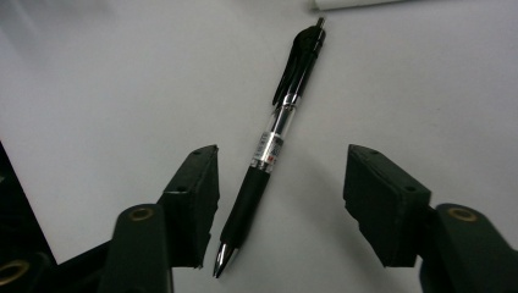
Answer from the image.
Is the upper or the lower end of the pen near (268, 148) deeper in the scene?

upper

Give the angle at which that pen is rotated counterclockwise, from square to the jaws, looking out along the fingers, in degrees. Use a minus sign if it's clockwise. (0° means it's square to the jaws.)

-25

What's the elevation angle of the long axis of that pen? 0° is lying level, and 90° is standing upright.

2°

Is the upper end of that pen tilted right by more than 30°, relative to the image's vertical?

no

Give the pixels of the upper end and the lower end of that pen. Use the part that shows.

(319, 17) and (216, 277)

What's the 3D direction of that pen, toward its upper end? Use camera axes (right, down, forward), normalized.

(0.37, -0.90, 0.23)

